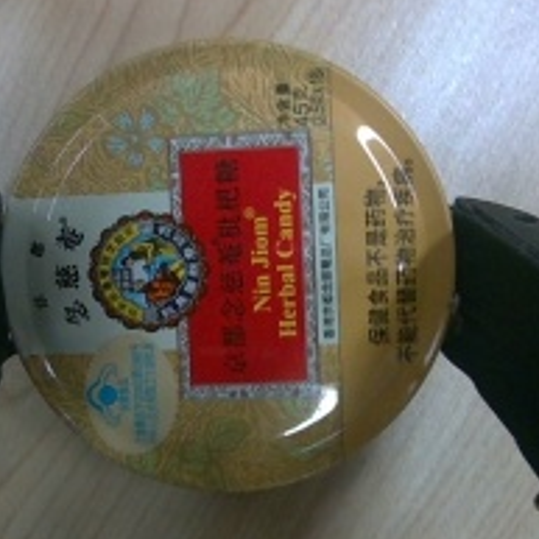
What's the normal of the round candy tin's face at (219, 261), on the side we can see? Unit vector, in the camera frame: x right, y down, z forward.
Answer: x=0.09, y=0.15, z=-0.98
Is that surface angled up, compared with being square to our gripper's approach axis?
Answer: yes
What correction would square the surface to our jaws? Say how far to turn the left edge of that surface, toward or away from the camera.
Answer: turn it 5 deg toward the camera
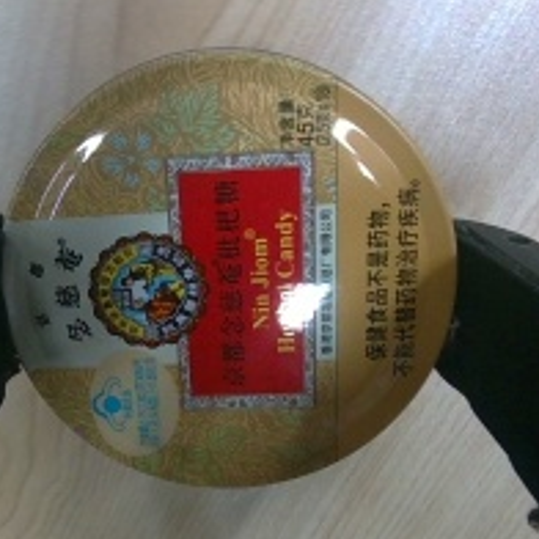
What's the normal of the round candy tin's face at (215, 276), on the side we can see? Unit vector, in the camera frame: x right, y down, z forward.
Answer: x=0.09, y=0.28, z=-0.95
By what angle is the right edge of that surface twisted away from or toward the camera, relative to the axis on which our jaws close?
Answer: 4 deg toward
